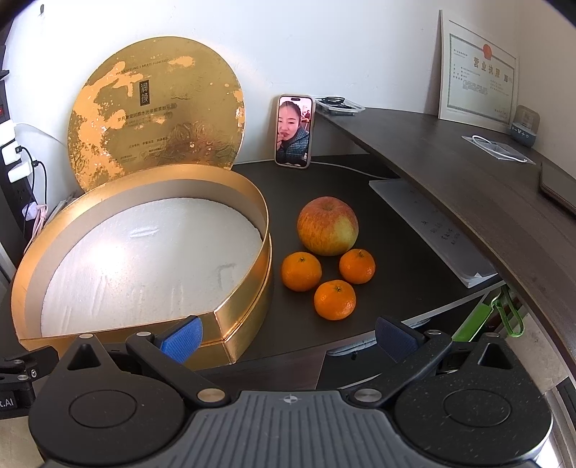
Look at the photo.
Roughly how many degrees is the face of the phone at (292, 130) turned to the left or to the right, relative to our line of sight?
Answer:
16° to the left
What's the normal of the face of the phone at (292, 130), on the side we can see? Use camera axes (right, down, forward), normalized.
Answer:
(-0.30, 0.42, -0.86)
